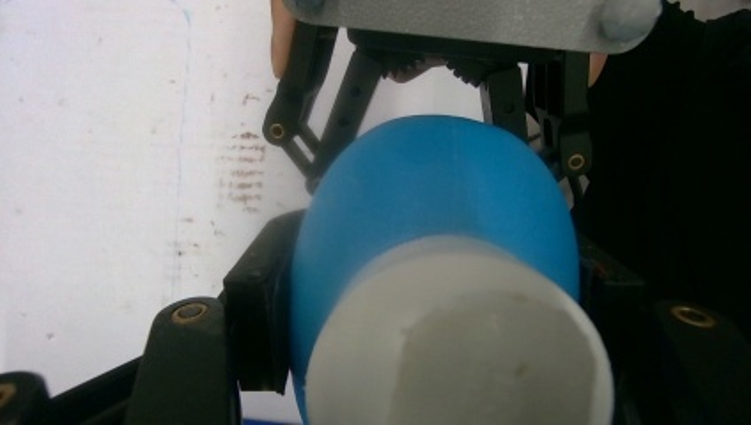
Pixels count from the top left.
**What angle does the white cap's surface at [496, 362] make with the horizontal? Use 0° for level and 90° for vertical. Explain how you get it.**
Normal (right, down, forward): (0.06, 0.02, -1.00)
Up: (-0.02, 0.06, -1.00)
Result: 5 degrees.

